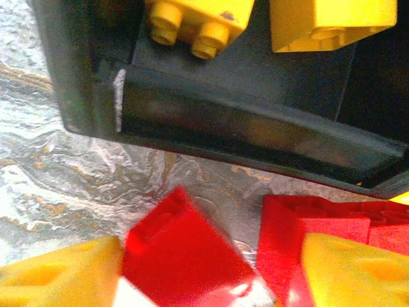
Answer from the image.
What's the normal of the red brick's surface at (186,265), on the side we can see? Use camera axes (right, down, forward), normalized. x=0.15, y=0.14, z=-0.98
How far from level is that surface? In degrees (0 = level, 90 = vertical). 3 degrees
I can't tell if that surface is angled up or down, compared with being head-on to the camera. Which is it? down
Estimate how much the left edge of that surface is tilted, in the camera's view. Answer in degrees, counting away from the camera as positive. -6
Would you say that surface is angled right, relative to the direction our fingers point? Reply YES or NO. YES
